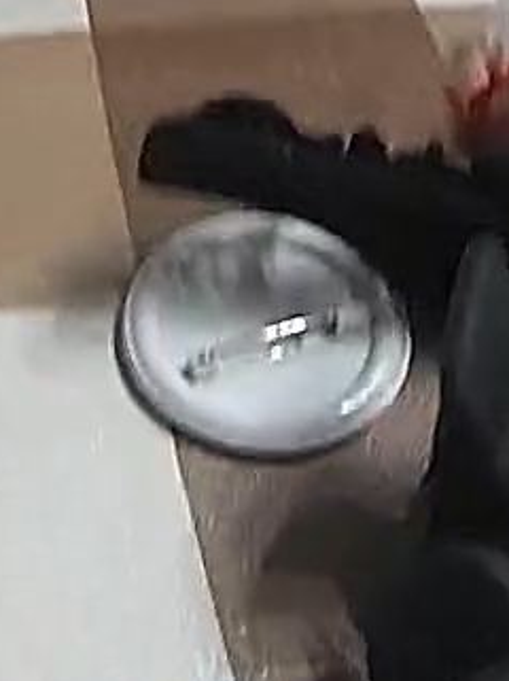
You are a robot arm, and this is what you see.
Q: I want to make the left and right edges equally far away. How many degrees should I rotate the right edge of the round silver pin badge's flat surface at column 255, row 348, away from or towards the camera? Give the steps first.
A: Normal (right, down, forward): (0.09, -0.60, -0.80)
Result: Turn it towards the camera by 7°.
